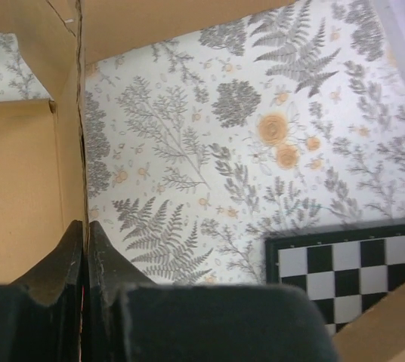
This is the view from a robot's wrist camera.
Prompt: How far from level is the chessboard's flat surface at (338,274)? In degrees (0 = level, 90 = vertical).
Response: 1 degree

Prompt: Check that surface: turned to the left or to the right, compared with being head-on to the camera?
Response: To the right

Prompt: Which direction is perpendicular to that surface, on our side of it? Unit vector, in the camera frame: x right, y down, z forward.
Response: (0.38, 0.07, -0.92)

